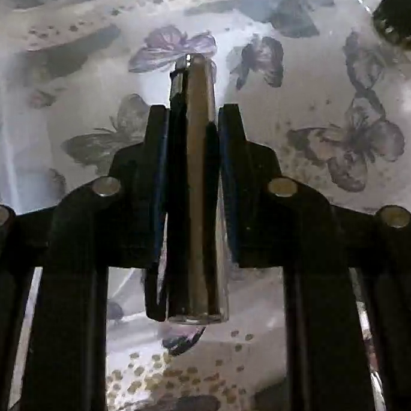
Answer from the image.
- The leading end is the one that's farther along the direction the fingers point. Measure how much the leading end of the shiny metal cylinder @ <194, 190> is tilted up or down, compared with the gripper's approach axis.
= 21 deg up.
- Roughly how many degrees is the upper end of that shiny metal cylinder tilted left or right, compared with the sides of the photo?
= 0 deg.
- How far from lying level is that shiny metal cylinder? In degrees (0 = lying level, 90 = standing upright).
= 11 deg.
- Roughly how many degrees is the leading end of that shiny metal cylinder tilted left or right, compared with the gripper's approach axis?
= 0 deg.
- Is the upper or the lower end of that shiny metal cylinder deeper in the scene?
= Upper.
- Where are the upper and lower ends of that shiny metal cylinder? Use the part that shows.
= <193, 54> and <195, 324>
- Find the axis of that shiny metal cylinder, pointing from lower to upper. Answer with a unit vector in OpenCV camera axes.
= x=-0.03, y=-0.90, z=0.43
